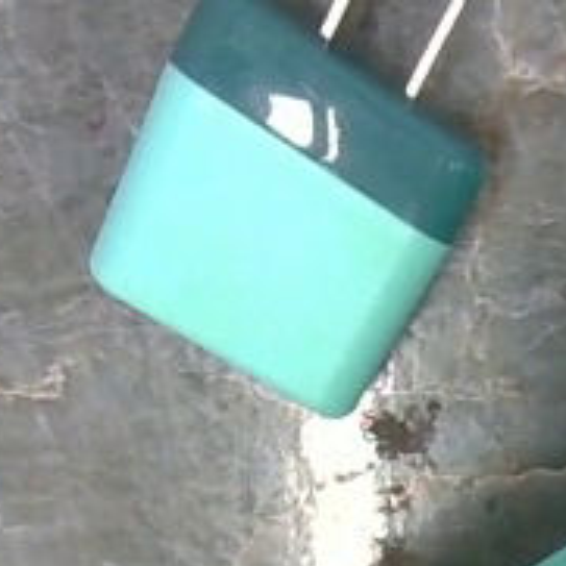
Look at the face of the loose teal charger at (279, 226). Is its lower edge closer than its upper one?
no

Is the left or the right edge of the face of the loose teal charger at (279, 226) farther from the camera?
left

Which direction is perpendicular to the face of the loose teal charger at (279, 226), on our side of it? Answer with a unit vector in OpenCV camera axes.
(-0.19, 0.19, -0.96)

